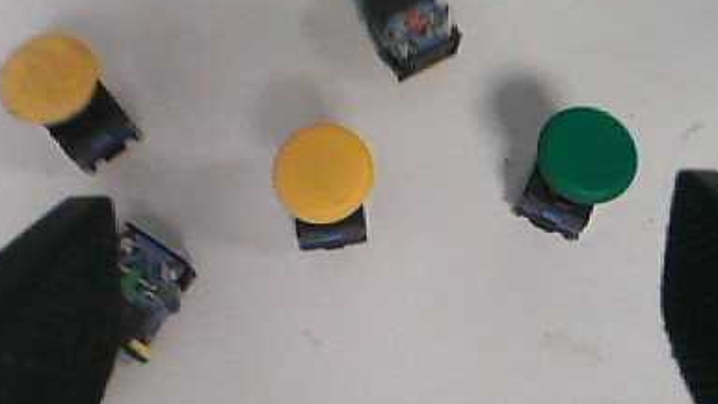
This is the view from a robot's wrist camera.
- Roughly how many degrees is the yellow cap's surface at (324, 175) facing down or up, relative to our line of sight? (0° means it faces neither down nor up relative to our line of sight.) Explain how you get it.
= Normal (right, down, forward): (0.01, -0.19, -0.98)
Result: 13 degrees up.
